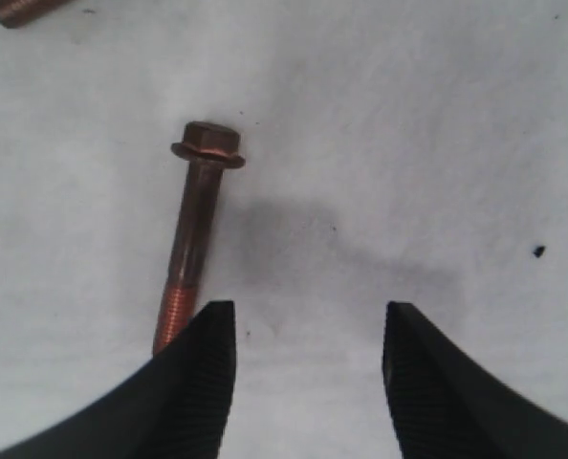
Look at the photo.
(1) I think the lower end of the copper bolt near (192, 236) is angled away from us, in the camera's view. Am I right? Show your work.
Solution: Ends: lower (169, 355); upper (214, 123)
Axis, upper to lower (right, down, forward): (-0.22, 0.93, 0.29)
Result: yep
